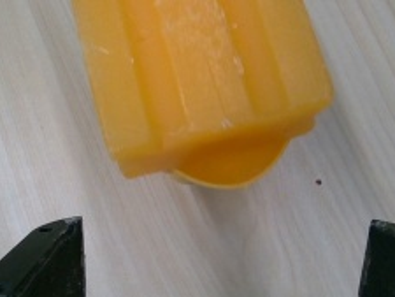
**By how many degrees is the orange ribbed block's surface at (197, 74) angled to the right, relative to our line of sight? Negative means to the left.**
-1

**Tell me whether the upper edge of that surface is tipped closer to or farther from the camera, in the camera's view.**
farther

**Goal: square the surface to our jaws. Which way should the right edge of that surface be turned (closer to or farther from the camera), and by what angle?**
turn it 3° farther from the camera

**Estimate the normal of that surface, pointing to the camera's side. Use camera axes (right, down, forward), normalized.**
[-0.01, -0.28, -0.96]

